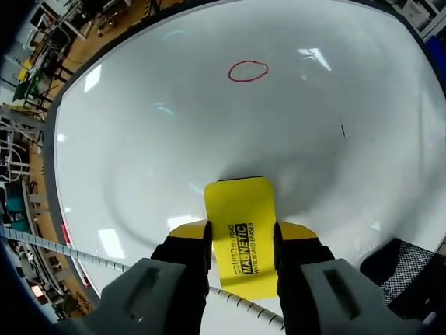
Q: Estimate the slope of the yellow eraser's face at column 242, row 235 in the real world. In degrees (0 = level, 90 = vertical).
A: 3°.
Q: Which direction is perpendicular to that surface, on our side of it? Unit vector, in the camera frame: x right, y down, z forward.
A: x=-0.16, y=-0.08, z=-0.98
